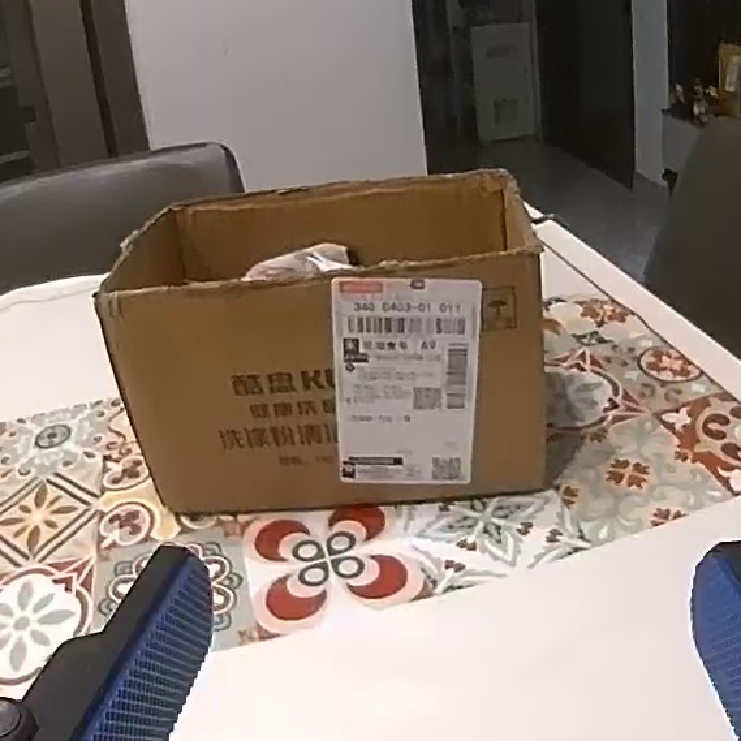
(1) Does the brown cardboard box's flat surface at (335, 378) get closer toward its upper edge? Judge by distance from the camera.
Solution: yes
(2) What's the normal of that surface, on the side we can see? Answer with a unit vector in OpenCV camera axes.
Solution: x=-0.05, y=0.52, z=-0.85
